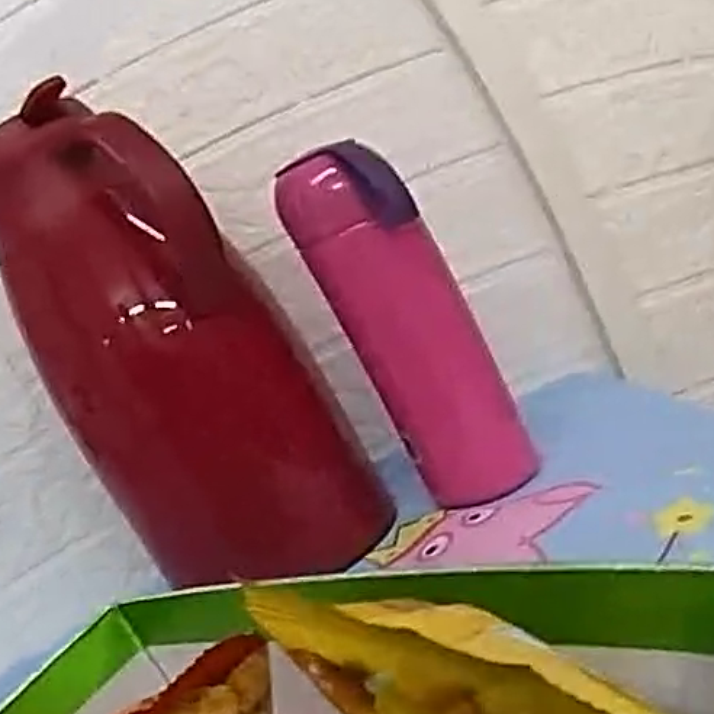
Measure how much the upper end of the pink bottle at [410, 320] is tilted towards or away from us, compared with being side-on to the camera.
12 degrees towards

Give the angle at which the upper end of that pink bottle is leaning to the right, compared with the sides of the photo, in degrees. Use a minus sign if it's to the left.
-26

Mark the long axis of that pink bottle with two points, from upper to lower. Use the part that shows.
[319, 148] and [491, 499]

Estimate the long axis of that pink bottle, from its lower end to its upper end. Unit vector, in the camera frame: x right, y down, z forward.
[-0.42, -0.88, -0.21]

